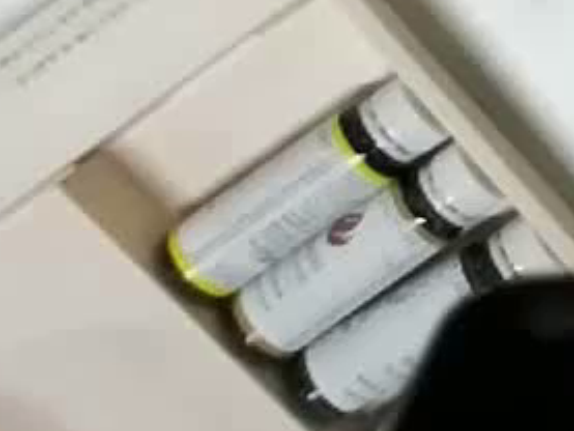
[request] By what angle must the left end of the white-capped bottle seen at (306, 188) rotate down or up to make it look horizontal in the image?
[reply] Turn it 35 degrees up.
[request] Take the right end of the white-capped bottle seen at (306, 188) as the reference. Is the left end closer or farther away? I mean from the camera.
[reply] Farther away.
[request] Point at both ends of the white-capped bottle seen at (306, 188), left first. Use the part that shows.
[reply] (182, 276) and (421, 106)
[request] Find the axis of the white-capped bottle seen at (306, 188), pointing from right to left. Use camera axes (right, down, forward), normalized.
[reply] x=-0.73, y=0.57, z=0.37
